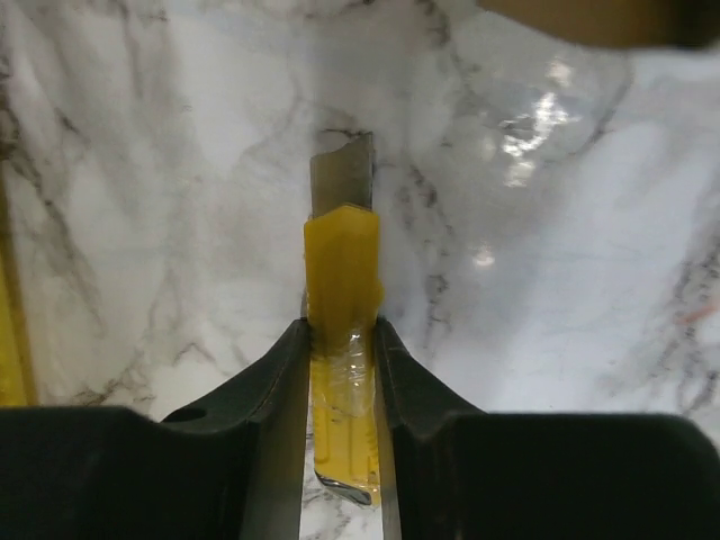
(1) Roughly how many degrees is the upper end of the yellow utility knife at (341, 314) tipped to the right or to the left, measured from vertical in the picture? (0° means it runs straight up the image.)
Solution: 0 degrees.
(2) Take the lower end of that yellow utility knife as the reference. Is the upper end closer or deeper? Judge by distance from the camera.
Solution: Closer.
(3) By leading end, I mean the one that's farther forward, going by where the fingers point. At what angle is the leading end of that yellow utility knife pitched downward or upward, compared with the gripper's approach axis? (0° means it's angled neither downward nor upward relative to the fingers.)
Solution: 62 degrees upward.
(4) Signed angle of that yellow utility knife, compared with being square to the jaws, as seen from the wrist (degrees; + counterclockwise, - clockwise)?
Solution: -1
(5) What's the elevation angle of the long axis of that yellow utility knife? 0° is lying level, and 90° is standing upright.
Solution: 11 degrees.
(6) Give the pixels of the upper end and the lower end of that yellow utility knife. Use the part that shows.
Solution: (342, 134) and (342, 505)
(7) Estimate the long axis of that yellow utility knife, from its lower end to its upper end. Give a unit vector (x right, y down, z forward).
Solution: x=0.02, y=-0.93, z=-0.37
